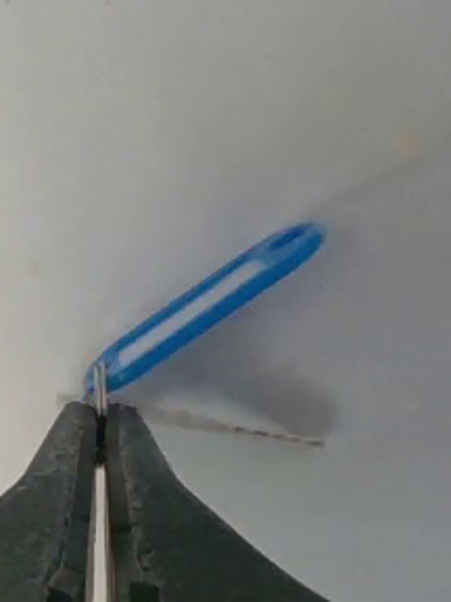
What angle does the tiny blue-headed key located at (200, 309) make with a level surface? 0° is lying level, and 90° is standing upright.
1°
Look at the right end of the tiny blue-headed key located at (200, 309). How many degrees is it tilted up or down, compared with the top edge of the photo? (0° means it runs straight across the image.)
up by 35°
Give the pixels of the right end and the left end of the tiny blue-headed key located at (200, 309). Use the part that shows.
(320, 225) and (82, 390)
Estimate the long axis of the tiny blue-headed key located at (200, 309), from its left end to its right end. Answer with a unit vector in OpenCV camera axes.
x=0.82, y=-0.57, z=0.01
